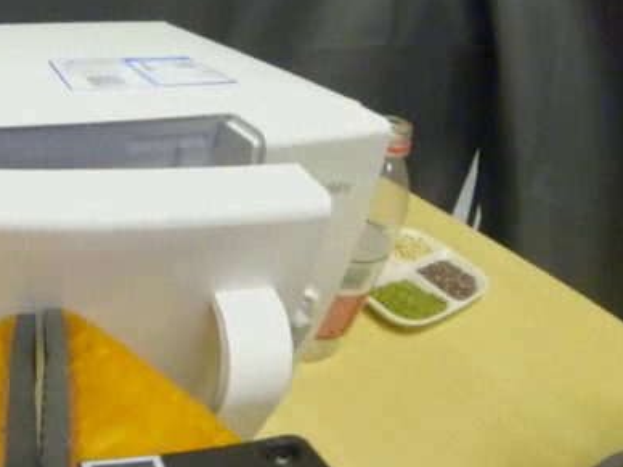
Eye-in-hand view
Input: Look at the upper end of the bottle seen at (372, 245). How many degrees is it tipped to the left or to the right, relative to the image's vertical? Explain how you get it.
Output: Ends: upper (409, 121); lower (316, 364)
Result: to the right by 21°
